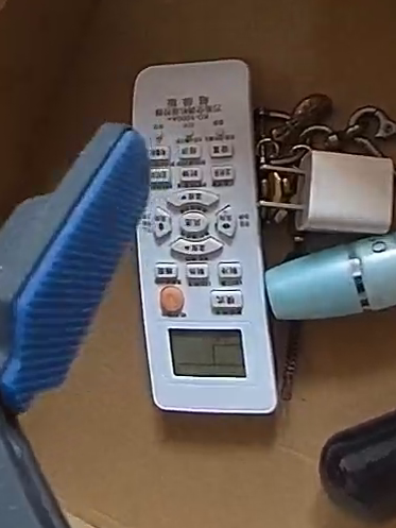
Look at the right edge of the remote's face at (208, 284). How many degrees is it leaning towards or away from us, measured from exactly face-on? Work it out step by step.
Normal (right, down, forward): [-0.31, 0.05, -0.95]
Result: 18° towards us.

